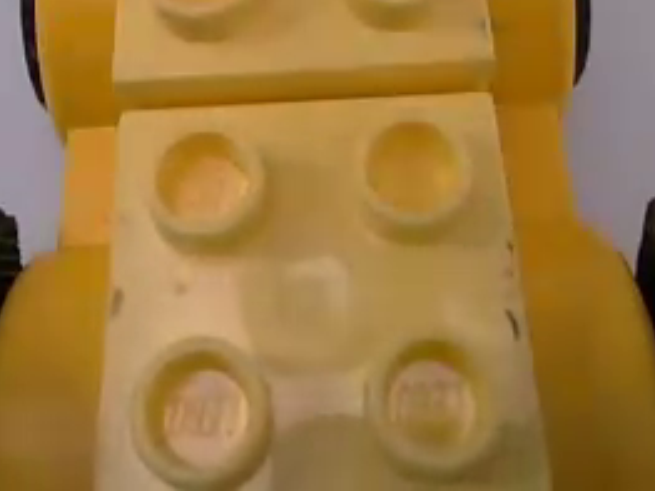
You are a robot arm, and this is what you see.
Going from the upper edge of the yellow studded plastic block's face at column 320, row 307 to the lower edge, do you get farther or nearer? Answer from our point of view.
nearer
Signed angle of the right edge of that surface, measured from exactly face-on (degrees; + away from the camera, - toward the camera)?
-2
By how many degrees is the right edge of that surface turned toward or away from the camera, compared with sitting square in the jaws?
1 degree toward the camera
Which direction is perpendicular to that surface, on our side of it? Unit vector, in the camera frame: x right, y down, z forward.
[-0.02, -0.22, -0.98]
